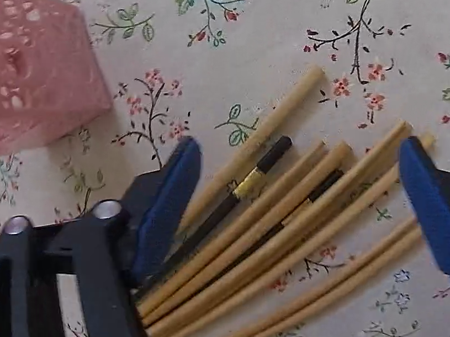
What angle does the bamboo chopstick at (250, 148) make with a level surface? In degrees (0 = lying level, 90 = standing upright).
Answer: 0 degrees.
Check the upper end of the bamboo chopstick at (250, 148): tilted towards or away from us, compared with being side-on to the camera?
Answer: Towards.
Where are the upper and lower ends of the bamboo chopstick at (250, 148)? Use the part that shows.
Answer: (320, 67) and (179, 227)
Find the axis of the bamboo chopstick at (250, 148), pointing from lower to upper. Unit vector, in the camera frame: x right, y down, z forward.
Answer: [0.63, -0.72, -0.29]
